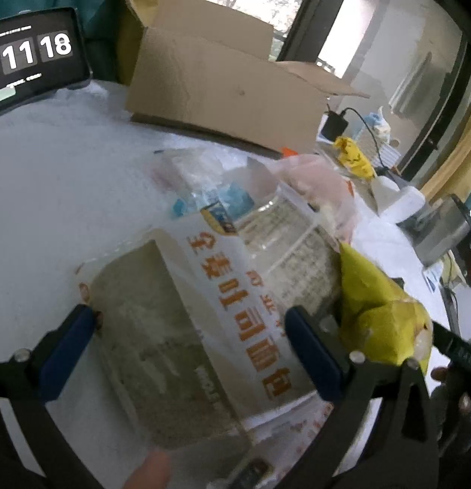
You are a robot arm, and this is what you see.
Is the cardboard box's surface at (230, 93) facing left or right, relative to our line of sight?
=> Right
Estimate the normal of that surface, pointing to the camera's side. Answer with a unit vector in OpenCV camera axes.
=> (0.35, 0.58, -0.74)
